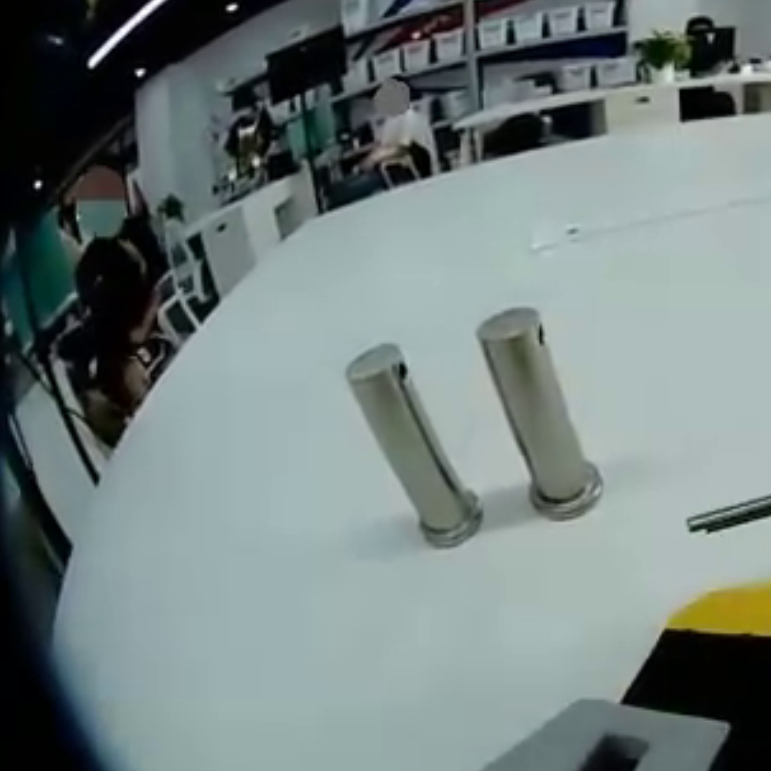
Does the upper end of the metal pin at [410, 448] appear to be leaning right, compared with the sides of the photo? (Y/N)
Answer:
N
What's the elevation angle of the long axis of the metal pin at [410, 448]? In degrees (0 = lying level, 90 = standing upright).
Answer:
89 degrees
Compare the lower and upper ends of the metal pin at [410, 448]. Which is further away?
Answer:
lower
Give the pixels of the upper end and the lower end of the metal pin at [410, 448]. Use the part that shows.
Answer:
[365, 352] and [463, 540]
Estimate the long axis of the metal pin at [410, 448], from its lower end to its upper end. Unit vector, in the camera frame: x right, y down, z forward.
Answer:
x=-0.41, y=-0.81, z=-0.41
